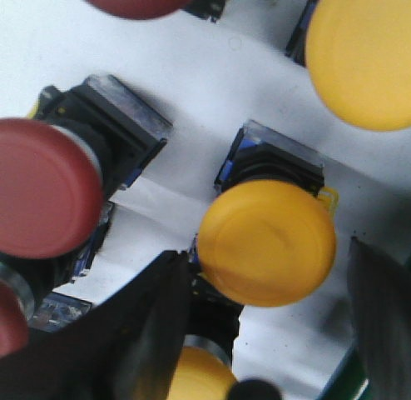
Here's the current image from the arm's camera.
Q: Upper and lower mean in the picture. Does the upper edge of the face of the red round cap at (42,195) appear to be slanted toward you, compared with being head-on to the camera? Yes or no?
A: Yes.
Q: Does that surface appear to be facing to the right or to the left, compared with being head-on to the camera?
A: To the left.
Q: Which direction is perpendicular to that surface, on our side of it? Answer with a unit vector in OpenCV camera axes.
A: (-0.14, 0.37, -0.92)
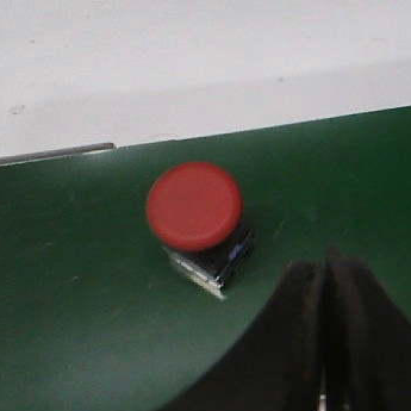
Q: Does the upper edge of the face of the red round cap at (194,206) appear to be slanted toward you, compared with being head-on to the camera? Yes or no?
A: No.
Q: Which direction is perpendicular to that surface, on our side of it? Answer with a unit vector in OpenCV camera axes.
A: (-0.12, -0.29, -0.95)
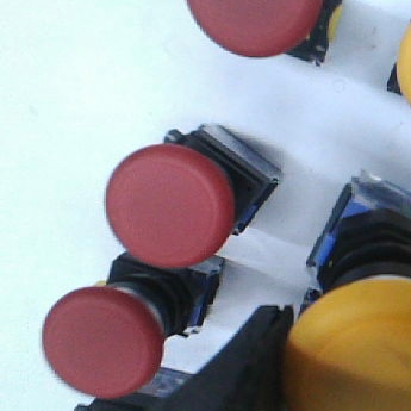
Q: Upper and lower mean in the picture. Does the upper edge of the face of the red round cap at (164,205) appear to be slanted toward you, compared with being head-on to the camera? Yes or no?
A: Yes.
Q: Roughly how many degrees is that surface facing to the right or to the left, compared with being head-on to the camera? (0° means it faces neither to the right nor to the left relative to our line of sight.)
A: To the left by 21 deg.
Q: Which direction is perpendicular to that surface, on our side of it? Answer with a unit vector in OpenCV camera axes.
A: (-0.30, 0.20, -0.93)
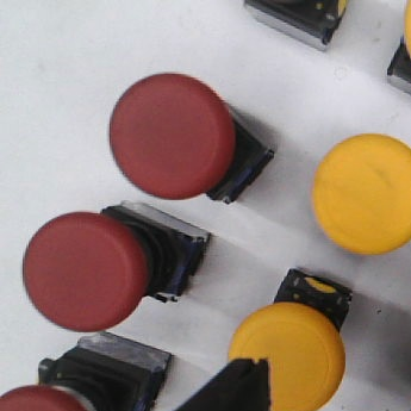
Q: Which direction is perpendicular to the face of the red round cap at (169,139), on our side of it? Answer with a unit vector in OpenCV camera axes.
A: (-0.26, 0.00, -0.97)
